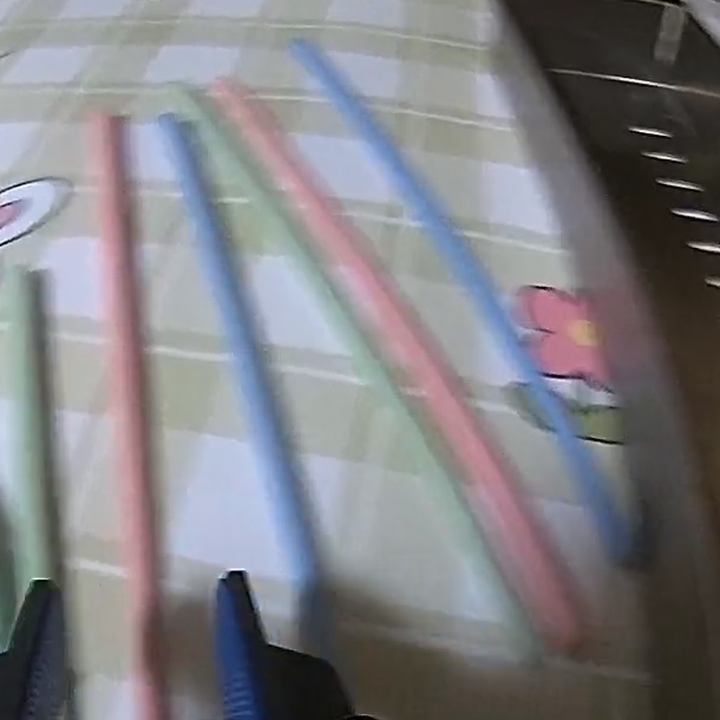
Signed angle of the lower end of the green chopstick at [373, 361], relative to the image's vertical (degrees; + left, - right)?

-32

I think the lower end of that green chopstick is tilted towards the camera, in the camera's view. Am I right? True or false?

True.

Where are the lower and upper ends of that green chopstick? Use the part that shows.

[533, 655] and [182, 85]

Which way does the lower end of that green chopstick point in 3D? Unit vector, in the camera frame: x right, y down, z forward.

[0.45, 0.74, -0.50]

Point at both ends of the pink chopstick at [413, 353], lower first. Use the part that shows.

[574, 647] and [217, 79]

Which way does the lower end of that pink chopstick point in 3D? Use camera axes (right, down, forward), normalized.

[0.44, 0.74, -0.51]

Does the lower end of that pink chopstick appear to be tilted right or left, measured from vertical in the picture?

Right.

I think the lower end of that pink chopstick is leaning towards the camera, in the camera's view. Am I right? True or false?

True.

